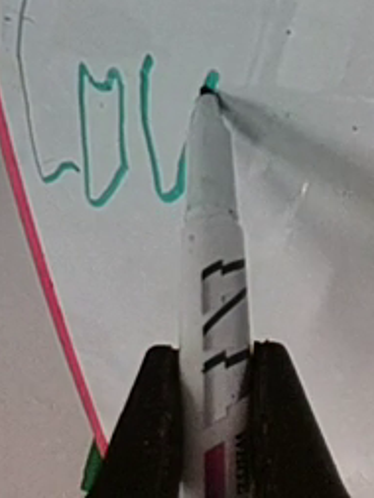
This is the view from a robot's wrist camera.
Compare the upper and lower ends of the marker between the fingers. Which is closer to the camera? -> the lower end
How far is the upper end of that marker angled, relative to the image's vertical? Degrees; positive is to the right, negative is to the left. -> -1
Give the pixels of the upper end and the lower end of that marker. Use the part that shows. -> (210,87) and (218,497)
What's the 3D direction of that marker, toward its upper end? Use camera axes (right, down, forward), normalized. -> [0.01, -0.79, 0.61]
